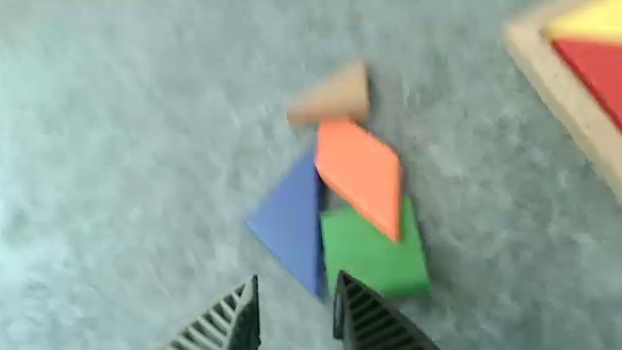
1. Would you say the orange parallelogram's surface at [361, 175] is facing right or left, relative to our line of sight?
Left.
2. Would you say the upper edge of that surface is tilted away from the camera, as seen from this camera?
Yes.
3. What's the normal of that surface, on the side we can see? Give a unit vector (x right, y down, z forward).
[-0.34, -0.48, -0.81]
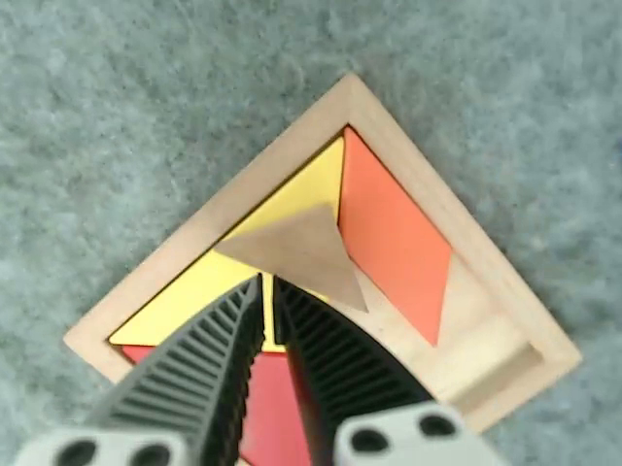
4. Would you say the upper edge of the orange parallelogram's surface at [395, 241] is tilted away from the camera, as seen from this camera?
No.
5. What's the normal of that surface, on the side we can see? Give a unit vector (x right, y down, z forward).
[0.05, 0.33, -0.94]
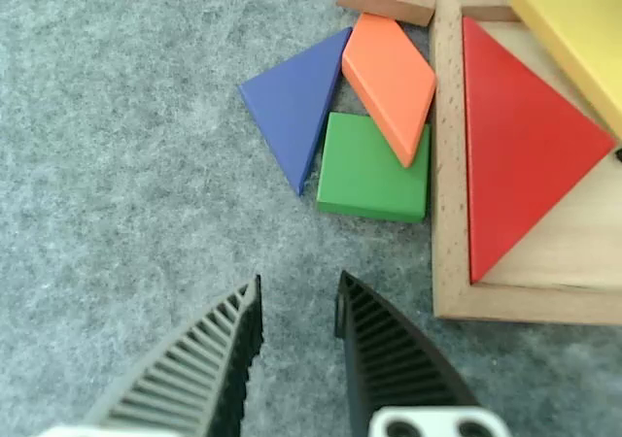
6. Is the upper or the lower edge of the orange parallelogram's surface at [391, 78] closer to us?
Lower.
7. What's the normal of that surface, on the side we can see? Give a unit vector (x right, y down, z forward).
[-0.06, -0.36, -0.93]
